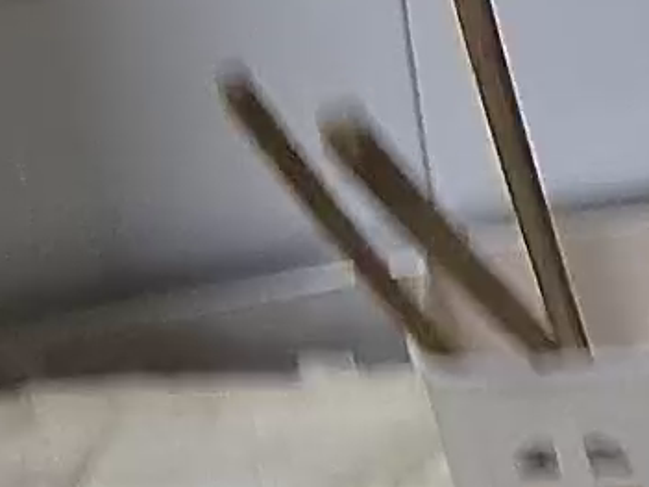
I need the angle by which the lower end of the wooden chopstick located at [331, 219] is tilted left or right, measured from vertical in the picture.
right by 38°
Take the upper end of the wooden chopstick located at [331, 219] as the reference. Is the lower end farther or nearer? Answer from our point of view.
farther
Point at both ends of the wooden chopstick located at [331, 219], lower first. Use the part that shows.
[447, 360] and [222, 75]
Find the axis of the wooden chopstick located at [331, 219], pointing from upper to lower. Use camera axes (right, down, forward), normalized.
x=0.52, y=0.59, z=0.61
